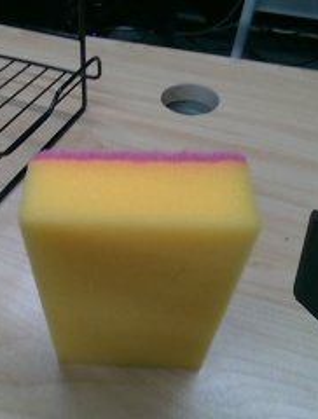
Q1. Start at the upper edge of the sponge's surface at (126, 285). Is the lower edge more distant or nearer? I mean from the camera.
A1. More distant

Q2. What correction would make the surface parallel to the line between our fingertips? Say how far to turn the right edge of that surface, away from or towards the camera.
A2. Turn it 5 deg away from the camera

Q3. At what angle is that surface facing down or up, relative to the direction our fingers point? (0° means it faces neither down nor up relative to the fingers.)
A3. 30 deg down

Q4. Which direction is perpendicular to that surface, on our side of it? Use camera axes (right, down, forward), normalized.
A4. [0.05, 0.74, -0.67]

